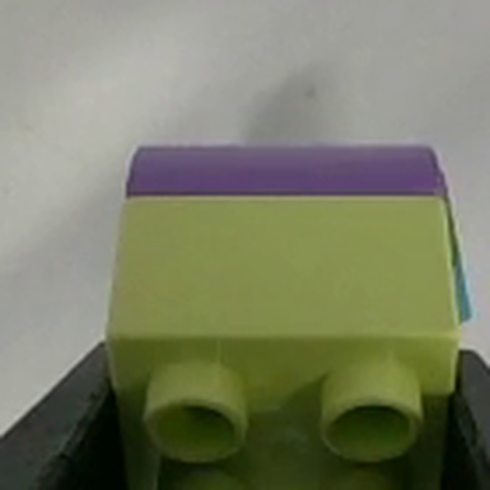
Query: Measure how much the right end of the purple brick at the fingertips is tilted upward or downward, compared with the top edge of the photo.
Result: 0°.
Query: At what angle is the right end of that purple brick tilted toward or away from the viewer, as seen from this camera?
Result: Toward by 5°.
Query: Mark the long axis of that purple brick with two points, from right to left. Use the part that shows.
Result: <442, 171> and <127, 171>
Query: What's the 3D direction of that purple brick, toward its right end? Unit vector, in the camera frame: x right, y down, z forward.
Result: [0.99, 0.00, -0.12]
